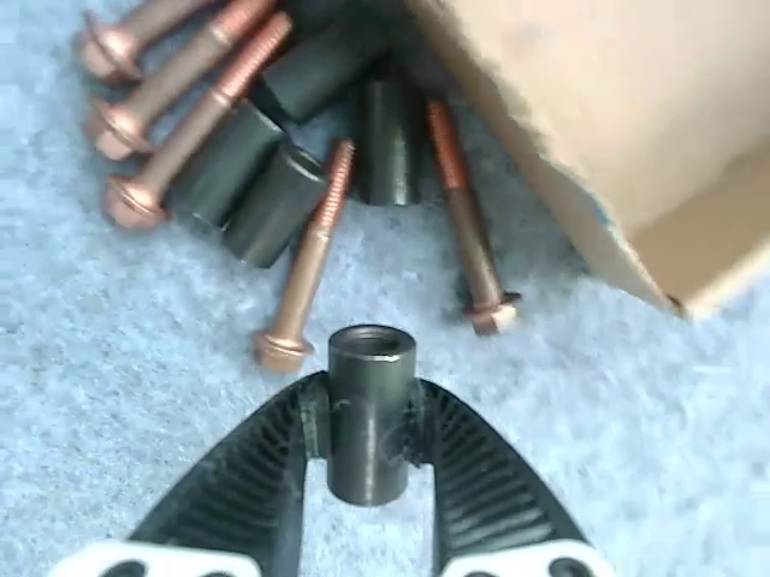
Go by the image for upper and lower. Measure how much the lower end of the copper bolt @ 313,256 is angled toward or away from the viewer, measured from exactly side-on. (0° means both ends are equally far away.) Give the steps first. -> Ends: lower 272,371; upper 353,141
Axis, upper to lower (right, down, forward): (-0.34, 0.93, 0.14)
Result: away from the viewer by 8°
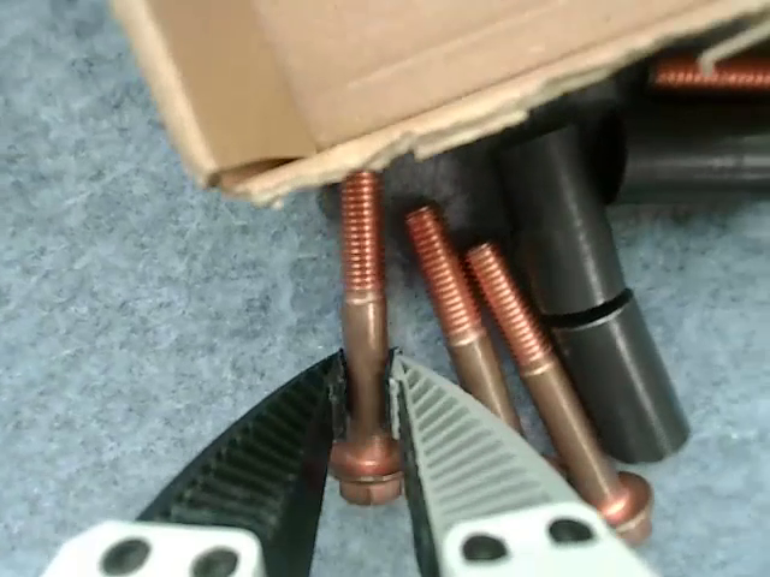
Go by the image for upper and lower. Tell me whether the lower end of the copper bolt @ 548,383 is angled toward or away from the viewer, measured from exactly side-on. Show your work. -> Ends: lower 632,545; upper 477,246
Axis, upper to lower (right, down, forward): (0.47, 0.88, 0.07)
Result: away from the viewer
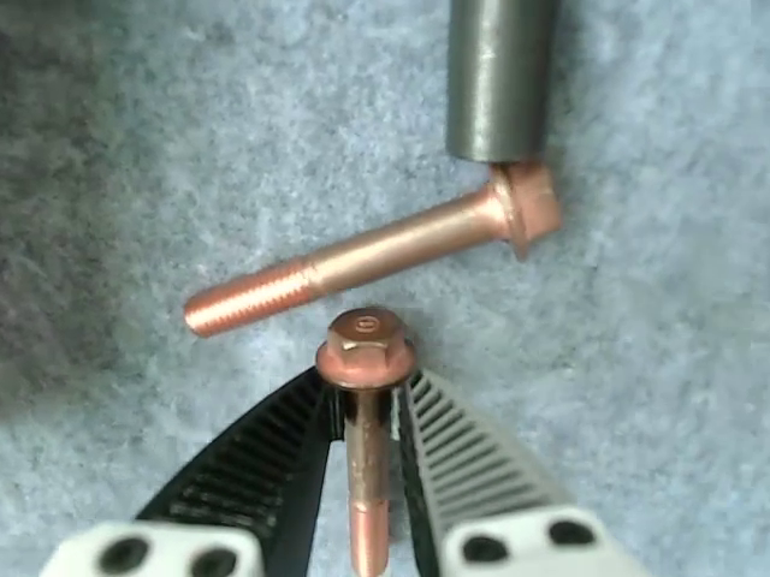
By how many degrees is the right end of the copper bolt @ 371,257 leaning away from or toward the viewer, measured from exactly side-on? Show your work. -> Ends: right 555,191; left 186,322
Axis, left to right (right, down, forward): (0.93, -0.32, -0.20)
Result: toward the viewer by 13°
